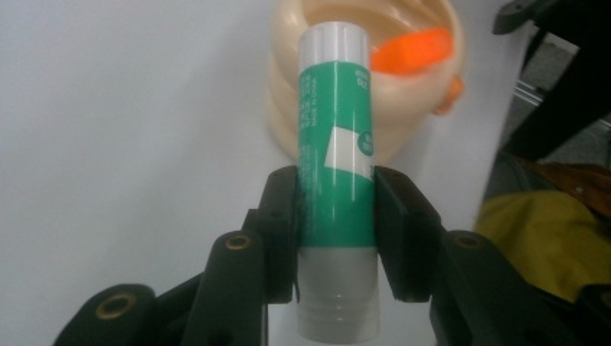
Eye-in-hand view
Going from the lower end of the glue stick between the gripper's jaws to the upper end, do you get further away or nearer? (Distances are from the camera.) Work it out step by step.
Ends: upper (333, 22); lower (339, 342)
Axis, lower to upper (right, down, forward): (0.00, -0.98, 0.17)
Result: Further away
